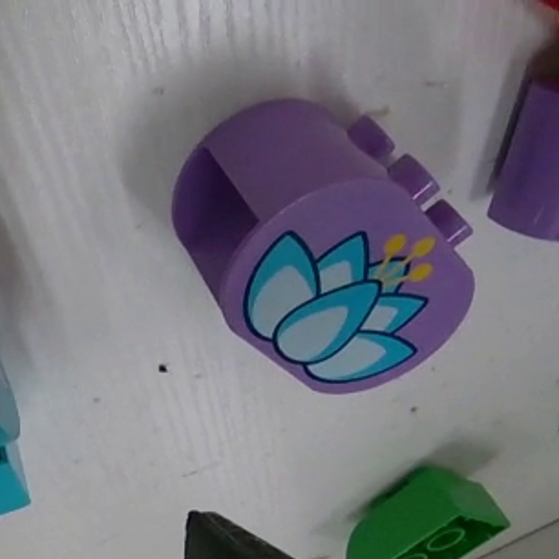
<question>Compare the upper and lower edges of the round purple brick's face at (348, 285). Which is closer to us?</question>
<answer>The upper edge</answer>
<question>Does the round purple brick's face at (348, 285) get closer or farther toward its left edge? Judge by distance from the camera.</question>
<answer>Closer</answer>
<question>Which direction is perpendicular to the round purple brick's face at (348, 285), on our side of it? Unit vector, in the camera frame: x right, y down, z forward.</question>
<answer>[0.41, 0.59, -0.70]</answer>
